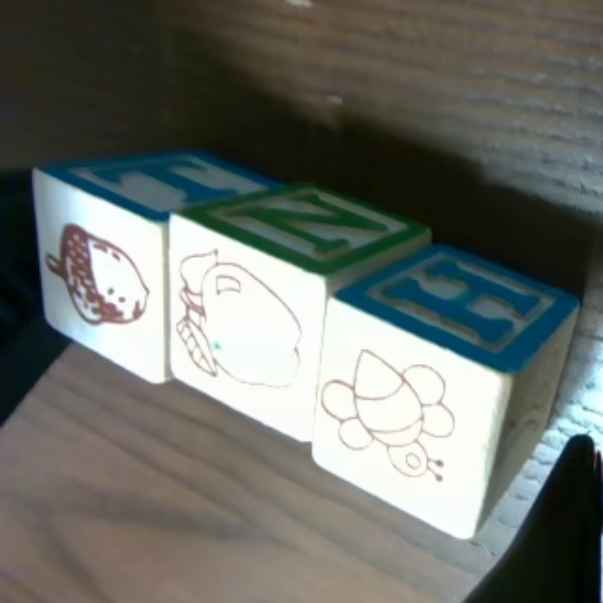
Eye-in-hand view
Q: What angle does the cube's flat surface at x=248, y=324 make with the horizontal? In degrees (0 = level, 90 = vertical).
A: 2°
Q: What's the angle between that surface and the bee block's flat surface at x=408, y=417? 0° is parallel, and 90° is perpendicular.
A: 0°
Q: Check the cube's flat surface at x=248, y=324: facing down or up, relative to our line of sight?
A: Down
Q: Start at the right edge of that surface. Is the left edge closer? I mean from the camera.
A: No
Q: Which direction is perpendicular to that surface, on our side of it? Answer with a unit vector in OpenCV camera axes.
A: (-0.67, 0.30, -0.68)
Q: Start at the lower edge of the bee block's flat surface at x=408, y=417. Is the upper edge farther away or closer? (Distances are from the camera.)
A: Closer
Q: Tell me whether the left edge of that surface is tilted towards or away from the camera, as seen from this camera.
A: Away
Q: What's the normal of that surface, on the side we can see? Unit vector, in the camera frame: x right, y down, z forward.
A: (-0.66, 0.31, -0.68)
